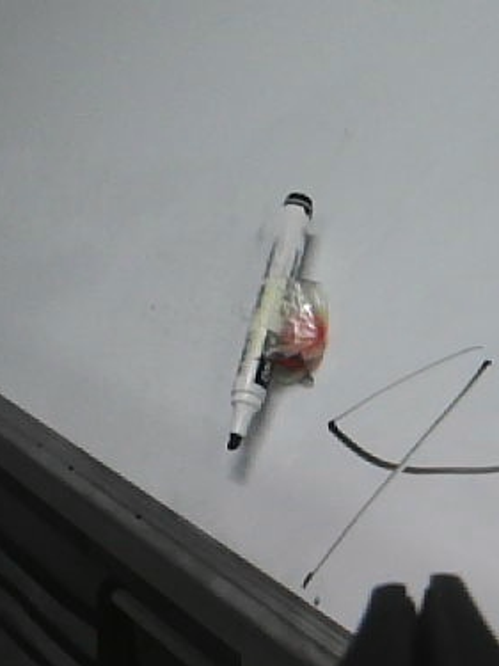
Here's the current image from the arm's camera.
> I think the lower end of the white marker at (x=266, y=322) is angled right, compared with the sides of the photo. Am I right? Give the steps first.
Ends: lower (x=232, y=449); upper (x=301, y=194)
Result: No.
